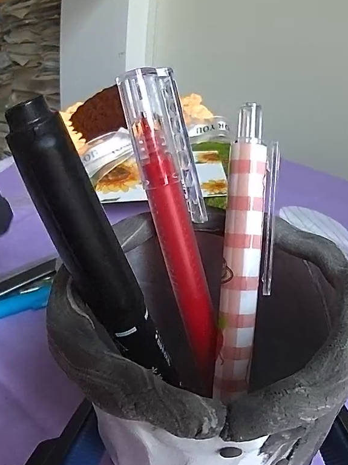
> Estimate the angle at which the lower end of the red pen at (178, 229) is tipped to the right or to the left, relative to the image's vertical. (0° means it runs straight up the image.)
right by 12 degrees
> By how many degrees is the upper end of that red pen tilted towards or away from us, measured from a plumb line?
away by 23 degrees
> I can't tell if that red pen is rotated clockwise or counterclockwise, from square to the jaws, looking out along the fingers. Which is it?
CCW
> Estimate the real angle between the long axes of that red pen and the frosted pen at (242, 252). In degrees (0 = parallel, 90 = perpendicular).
14 degrees
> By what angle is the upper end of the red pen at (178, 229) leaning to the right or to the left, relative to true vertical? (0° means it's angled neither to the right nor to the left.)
left by 15 degrees
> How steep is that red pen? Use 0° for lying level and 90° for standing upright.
63 degrees
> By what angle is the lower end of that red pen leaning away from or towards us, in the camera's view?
away by 7 degrees
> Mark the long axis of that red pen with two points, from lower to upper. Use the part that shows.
(213, 393) and (146, 67)
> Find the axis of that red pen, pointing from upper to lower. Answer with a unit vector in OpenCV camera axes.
[0.21, 0.97, 0.10]
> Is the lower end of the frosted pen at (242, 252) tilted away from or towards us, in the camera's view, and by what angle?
away by 8 degrees
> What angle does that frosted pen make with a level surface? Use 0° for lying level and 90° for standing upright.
65 degrees
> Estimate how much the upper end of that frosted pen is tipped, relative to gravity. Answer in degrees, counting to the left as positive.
5
